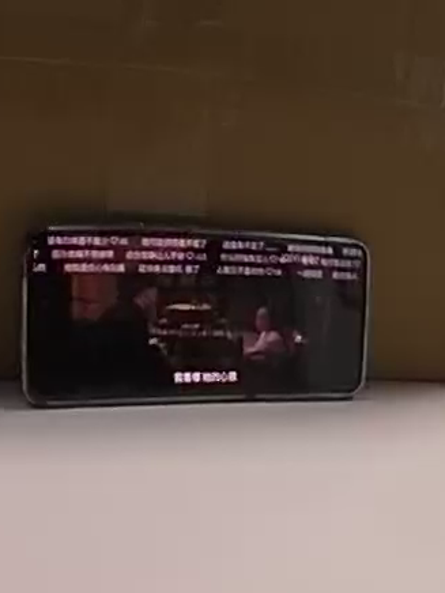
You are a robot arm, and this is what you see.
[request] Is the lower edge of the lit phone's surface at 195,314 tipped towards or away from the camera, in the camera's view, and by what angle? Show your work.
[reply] Normal (right, down, forward): (0.39, 0.01, -0.92)
Result: away from the camera by 2 degrees
